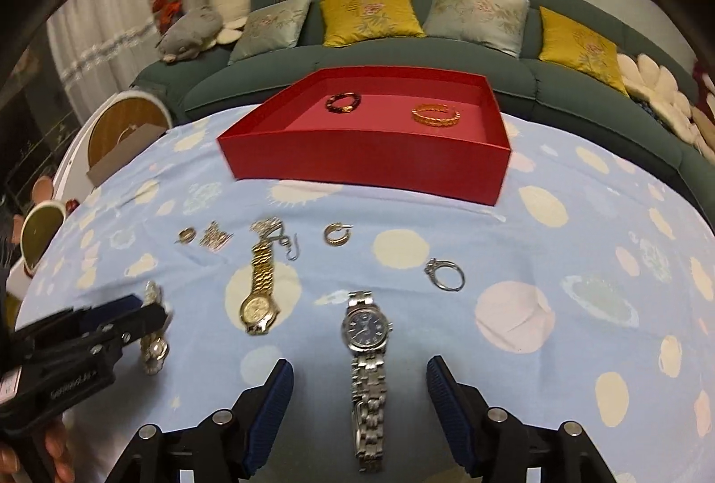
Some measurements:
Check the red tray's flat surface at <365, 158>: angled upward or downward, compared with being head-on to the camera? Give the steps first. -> Normal (right, down, forward): (-0.30, 0.73, -0.61)
Result: Down
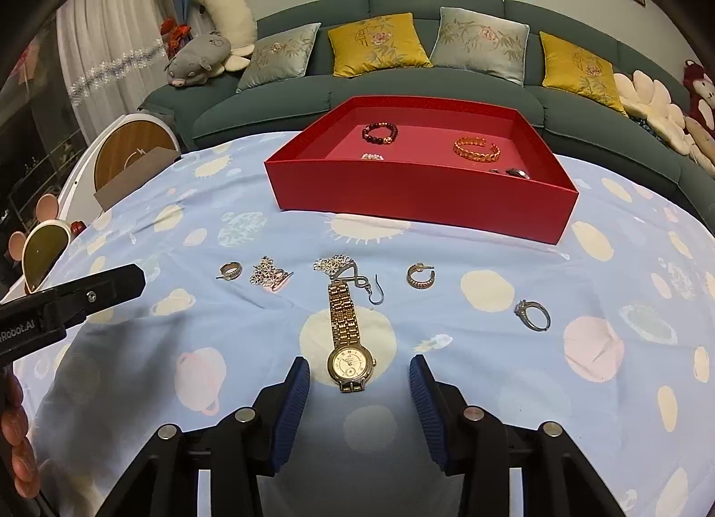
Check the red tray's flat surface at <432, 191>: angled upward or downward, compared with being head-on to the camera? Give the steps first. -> Normal (right, down, forward): (-0.29, 0.70, -0.65)
Result: Down
